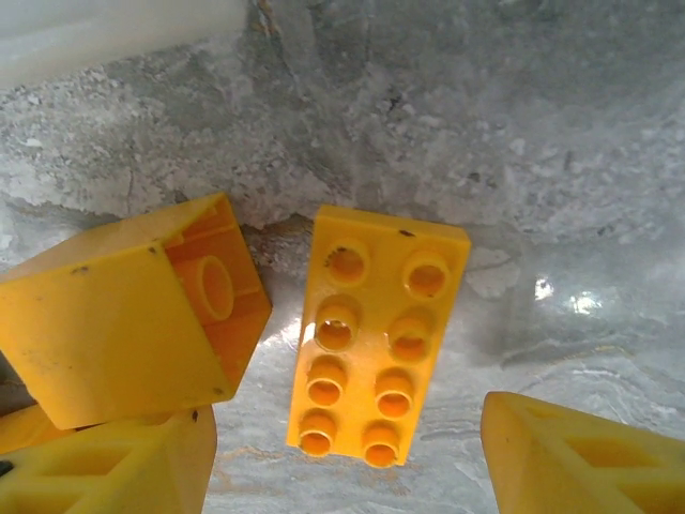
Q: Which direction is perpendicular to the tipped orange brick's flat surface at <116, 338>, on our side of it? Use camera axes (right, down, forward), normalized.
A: (-0.06, 0.37, -0.93)
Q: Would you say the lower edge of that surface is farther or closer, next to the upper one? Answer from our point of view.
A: Farther
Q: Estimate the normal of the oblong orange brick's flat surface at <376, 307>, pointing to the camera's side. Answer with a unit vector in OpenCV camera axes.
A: (-0.10, 0.38, -0.92)
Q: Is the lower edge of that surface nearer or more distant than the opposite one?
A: More distant
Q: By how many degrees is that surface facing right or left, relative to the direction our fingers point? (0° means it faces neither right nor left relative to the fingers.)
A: 6 deg left
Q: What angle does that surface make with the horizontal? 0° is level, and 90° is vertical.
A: 1 deg
